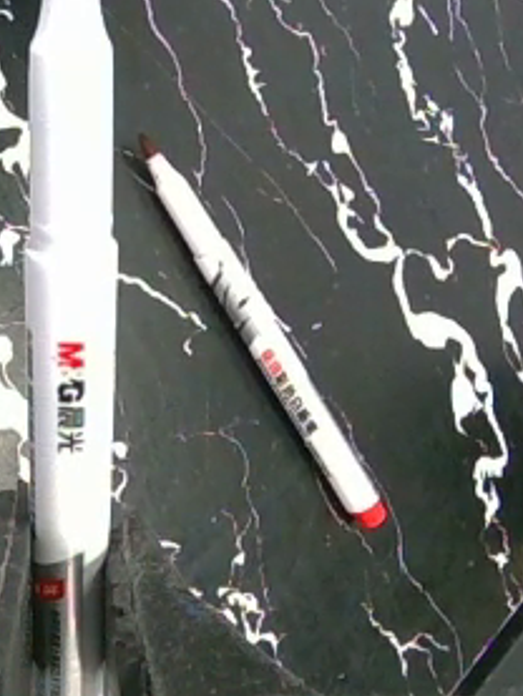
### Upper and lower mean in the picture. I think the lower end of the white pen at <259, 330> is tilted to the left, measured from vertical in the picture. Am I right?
No.

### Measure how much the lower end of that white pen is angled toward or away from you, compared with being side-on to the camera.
21 degrees away.

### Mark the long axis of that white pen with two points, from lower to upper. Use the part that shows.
<377, 527> and <142, 136>

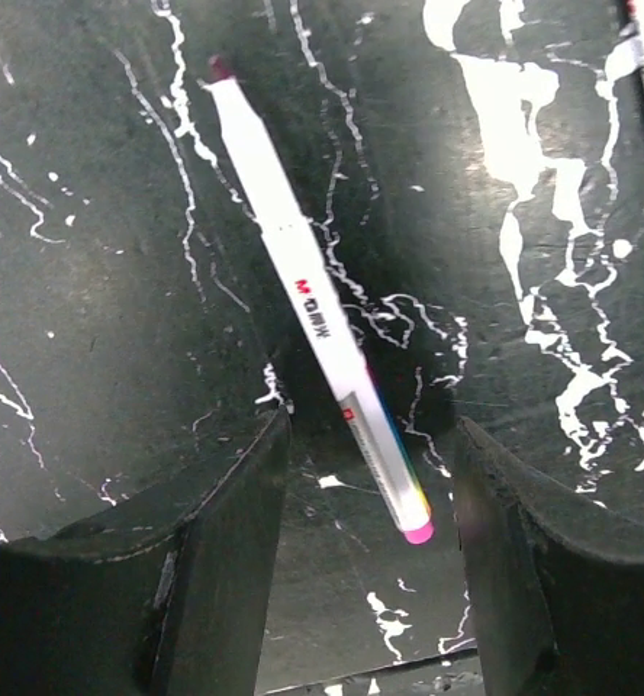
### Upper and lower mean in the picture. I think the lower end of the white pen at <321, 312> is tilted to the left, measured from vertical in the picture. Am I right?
No.

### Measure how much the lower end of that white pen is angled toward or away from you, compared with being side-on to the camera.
27 degrees away.

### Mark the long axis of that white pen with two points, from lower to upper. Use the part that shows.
<423, 543> and <210, 63>

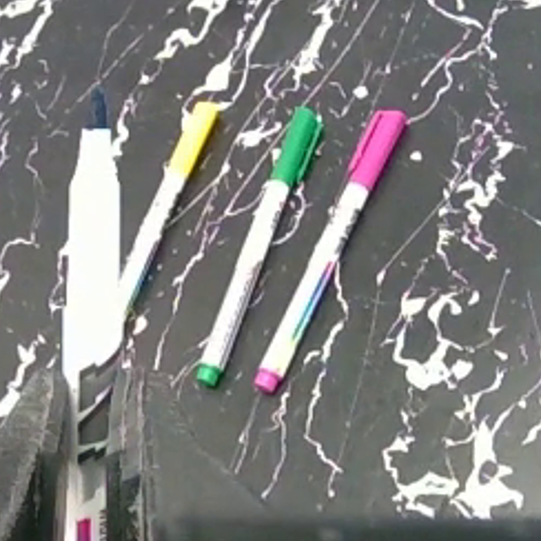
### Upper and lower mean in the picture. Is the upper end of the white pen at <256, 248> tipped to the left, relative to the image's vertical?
No.

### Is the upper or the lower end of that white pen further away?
Upper.

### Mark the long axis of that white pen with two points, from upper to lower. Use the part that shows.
<311, 109> and <203, 384>

